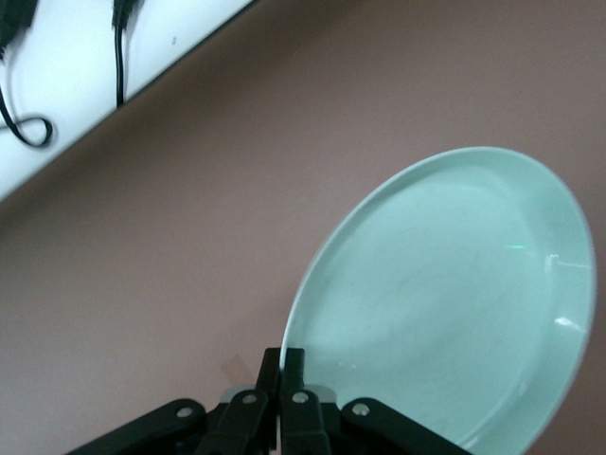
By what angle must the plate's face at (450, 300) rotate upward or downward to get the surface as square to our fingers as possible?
turn it upward by 7°
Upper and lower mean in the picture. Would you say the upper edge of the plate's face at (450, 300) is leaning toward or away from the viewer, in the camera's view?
toward the viewer
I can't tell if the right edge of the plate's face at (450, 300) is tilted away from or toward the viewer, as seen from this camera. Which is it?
away from the viewer
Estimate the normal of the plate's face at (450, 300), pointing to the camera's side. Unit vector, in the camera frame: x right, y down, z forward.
[0.28, 0.19, -0.94]
